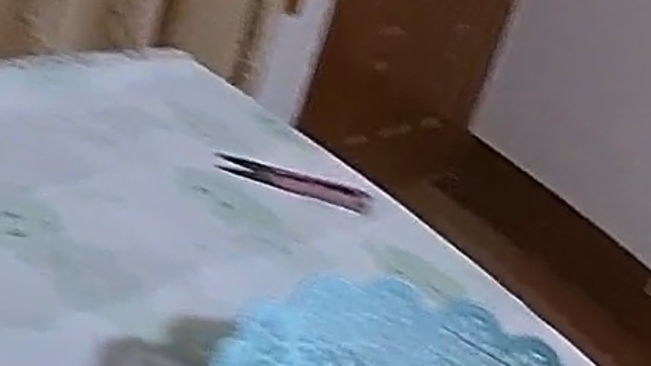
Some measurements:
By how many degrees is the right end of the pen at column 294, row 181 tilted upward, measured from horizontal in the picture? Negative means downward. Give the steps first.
Ends: right column 373, row 204; left column 213, row 160
Result: -15
